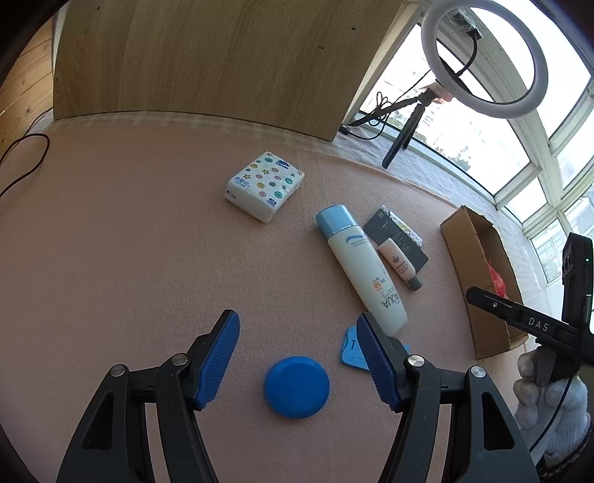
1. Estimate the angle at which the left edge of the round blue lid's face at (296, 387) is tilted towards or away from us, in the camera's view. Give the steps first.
Normal (right, down, forward): (0.36, -0.52, -0.77)
Result: Towards by 21°.
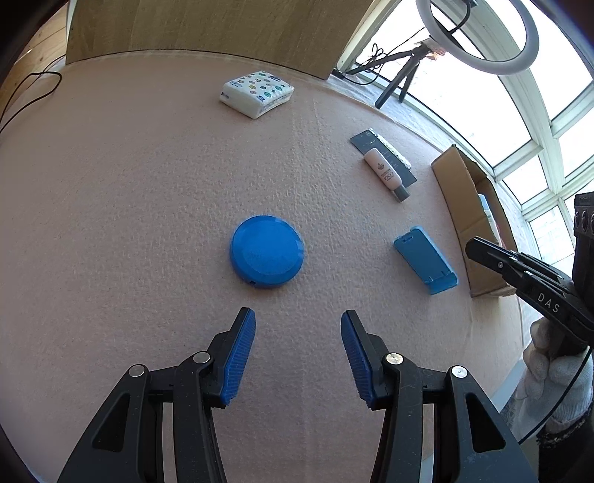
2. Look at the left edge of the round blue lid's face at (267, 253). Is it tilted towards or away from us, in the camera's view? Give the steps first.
Normal (right, down, forward): (0.39, -0.39, -0.83)
Result: Towards.
